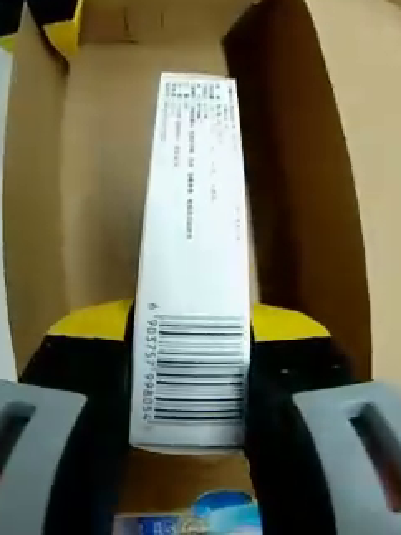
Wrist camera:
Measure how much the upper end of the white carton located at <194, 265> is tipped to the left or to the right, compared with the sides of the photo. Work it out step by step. Ends: upper <195, 73>; lower <190, 453>
Result: To the right by 1 degree.
